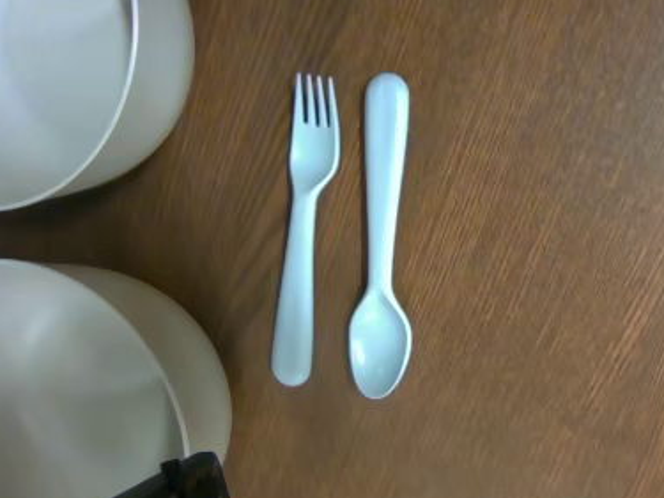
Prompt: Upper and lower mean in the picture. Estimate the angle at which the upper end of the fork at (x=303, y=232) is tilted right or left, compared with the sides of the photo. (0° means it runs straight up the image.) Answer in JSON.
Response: {"direction": "right", "degrees": 7}

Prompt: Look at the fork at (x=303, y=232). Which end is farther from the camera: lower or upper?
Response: lower

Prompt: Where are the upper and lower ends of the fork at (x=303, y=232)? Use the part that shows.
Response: (x=323, y=77) and (x=285, y=385)

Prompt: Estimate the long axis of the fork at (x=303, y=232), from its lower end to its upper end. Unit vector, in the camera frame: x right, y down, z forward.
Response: (0.13, -0.98, -0.16)

